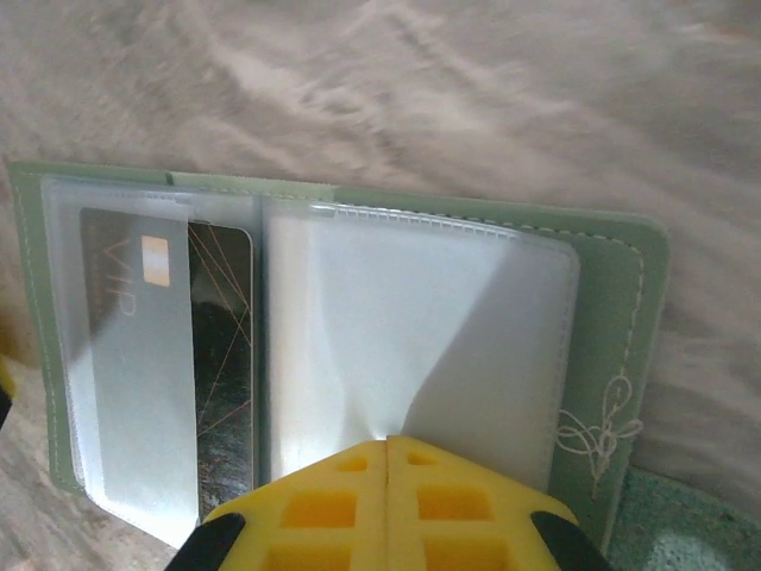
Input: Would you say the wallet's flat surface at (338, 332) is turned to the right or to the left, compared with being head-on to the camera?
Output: left
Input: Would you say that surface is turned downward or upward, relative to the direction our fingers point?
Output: up
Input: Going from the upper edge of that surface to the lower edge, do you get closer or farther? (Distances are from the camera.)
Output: farther
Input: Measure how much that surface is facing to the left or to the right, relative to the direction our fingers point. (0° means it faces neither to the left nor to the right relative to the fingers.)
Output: 24° left
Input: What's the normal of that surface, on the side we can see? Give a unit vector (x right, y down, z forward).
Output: x=-0.40, y=0.17, z=-0.90
